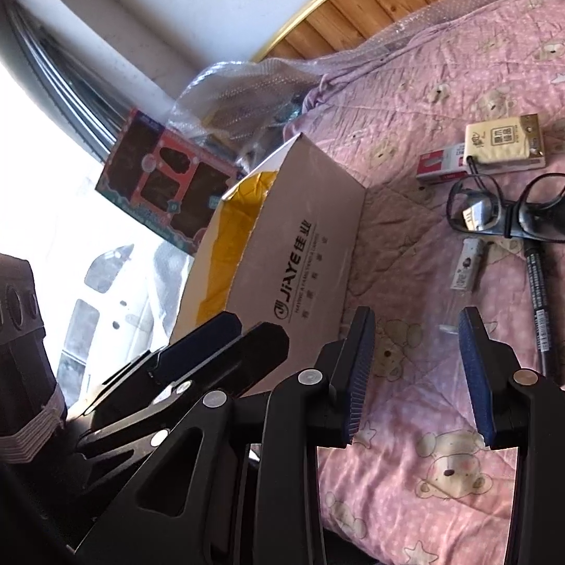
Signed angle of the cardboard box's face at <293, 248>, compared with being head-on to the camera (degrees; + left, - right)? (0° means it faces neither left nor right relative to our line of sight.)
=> -35
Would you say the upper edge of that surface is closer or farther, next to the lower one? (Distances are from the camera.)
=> Farther.
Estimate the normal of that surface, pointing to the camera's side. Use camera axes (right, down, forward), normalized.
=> x=0.52, y=-0.18, z=-0.83
